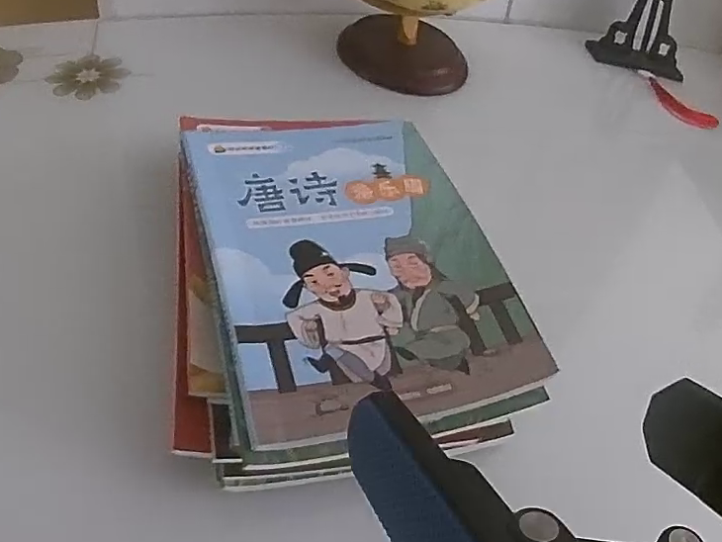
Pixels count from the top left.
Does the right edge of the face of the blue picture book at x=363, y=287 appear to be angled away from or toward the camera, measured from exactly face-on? Away from the camera
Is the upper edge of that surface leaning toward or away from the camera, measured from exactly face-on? Away from the camera
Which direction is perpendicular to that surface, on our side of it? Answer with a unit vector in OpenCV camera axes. [0.23, -0.64, -0.73]
